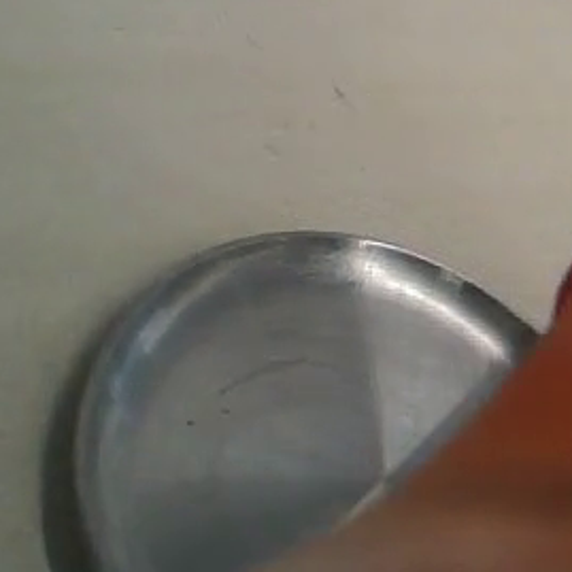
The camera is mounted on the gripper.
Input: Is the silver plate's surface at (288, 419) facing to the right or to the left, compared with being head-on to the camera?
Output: right
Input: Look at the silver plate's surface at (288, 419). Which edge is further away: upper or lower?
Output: upper
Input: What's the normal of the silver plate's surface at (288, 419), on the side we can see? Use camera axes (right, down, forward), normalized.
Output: [0.43, -0.58, -0.69]
